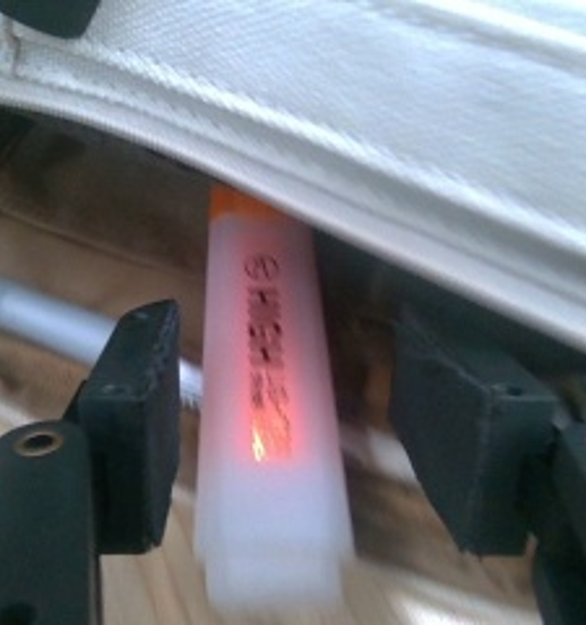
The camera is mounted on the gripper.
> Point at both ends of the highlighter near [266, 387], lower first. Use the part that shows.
[272, 610] and [259, 184]
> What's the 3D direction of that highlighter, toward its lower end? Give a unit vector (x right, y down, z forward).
x=0.05, y=0.84, z=-0.54
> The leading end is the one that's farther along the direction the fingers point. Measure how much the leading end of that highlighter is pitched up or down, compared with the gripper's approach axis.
39 degrees up
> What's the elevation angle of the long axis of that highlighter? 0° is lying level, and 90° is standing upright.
4 degrees
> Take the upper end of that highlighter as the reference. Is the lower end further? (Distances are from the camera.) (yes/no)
No
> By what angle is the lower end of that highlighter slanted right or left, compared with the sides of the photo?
2 degrees right
